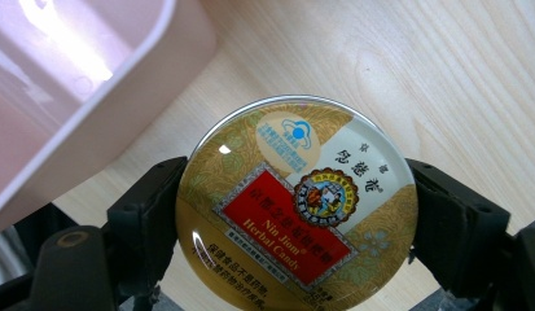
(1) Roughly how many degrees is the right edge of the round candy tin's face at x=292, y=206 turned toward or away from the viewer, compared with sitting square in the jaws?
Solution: 2 deg toward the viewer
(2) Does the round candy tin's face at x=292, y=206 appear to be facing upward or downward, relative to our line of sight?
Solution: downward
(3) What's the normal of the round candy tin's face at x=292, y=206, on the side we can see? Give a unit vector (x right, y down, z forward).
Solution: [-0.02, 0.21, -0.98]
